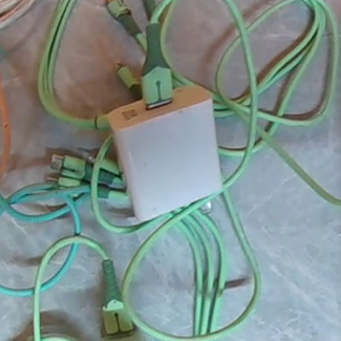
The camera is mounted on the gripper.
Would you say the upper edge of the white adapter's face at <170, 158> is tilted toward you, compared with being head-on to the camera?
Yes.
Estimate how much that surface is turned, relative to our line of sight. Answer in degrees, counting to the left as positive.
-20
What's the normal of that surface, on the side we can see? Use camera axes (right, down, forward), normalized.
(0.33, 0.33, -0.88)
